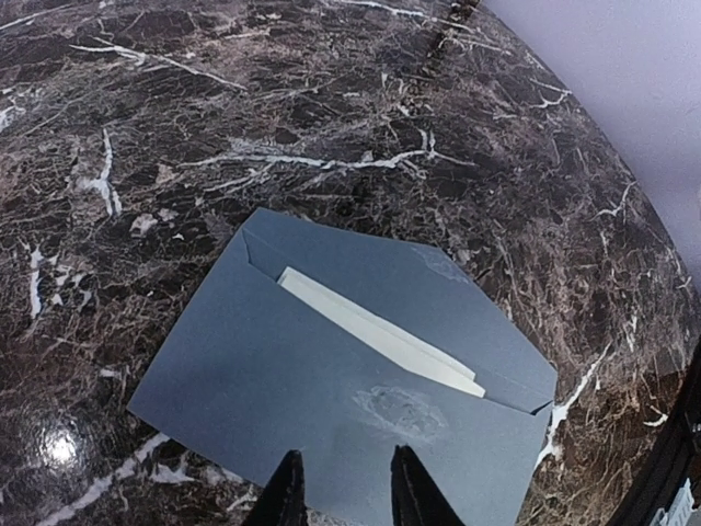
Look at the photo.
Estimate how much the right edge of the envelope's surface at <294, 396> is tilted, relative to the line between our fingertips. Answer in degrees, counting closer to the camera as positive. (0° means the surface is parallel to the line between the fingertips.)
-13
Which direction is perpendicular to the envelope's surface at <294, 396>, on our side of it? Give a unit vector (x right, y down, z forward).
[0.23, -0.37, -0.90]
